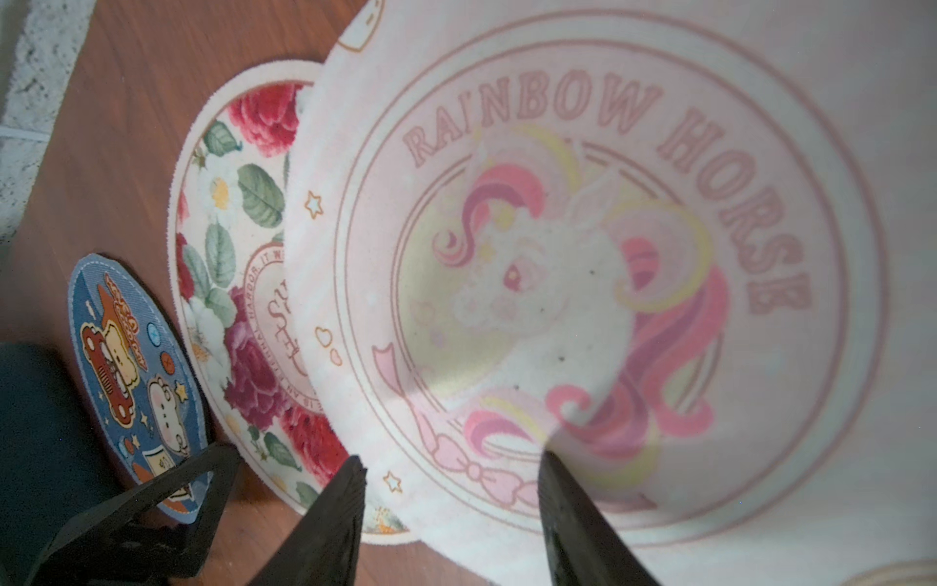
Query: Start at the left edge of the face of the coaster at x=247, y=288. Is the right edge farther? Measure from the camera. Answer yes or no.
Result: No.
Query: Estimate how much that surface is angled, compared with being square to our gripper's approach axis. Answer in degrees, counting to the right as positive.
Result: -26
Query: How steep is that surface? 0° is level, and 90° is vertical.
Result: 0°.
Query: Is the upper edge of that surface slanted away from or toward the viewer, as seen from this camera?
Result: Toward.
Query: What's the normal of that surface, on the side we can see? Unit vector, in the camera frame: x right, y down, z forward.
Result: (-0.39, 0.24, -0.89)
